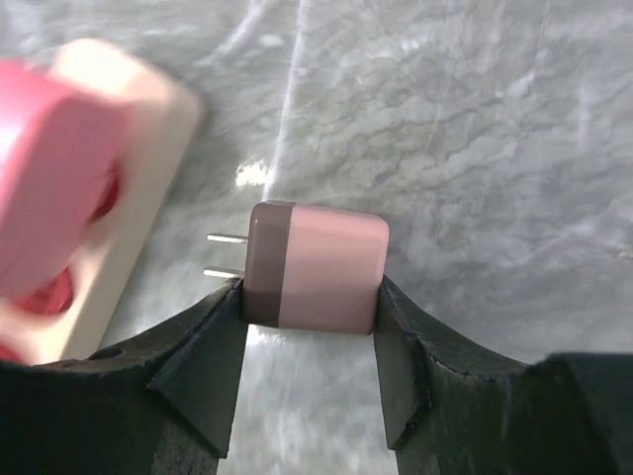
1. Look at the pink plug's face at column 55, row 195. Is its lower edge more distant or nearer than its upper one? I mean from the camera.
more distant
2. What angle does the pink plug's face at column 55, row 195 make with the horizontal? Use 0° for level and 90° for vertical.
80 degrees
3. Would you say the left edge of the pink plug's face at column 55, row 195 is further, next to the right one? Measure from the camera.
nope
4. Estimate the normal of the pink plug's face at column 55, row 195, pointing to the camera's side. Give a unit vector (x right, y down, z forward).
x=0.88, y=0.45, z=0.16
